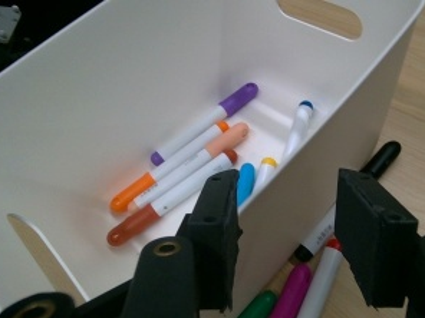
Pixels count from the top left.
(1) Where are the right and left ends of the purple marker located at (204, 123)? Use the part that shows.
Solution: (256, 86) and (151, 161)
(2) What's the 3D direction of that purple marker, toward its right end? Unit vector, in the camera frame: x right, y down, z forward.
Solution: [0.79, -0.60, 0.14]
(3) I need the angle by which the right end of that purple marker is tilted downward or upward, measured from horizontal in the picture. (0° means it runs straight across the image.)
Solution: Up by 35°
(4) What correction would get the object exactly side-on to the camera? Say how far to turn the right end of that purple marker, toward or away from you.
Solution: Turn it toward me by 11°
